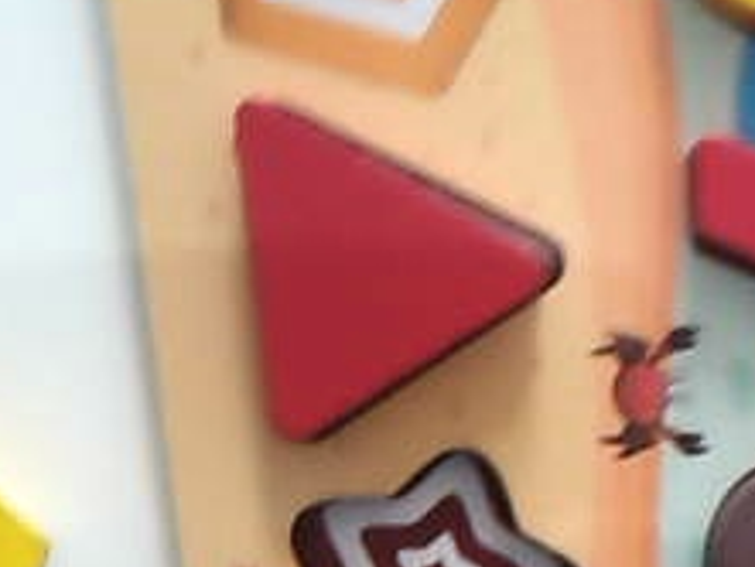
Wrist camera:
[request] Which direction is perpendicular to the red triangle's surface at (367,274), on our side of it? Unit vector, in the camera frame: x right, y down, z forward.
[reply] (-0.08, -0.10, -0.99)
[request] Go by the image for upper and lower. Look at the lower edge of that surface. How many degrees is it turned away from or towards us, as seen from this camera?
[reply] towards by 6°
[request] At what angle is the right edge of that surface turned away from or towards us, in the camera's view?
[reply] towards by 5°
